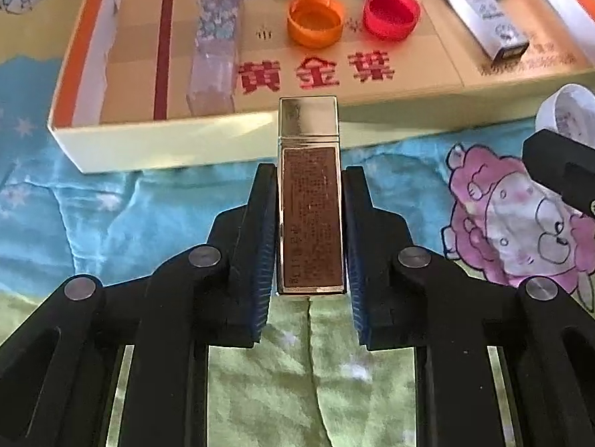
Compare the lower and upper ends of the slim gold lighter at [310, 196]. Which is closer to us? The lower end.
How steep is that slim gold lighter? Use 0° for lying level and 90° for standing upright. 11 degrees.
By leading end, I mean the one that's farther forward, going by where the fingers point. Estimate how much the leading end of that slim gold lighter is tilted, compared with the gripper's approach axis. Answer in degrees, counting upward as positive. 44
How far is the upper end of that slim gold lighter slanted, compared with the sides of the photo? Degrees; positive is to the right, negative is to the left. -4
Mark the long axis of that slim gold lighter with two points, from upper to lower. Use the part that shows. [303, 96] and [317, 294]
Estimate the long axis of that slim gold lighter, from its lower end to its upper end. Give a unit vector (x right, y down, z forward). (-0.06, -0.98, 0.17)
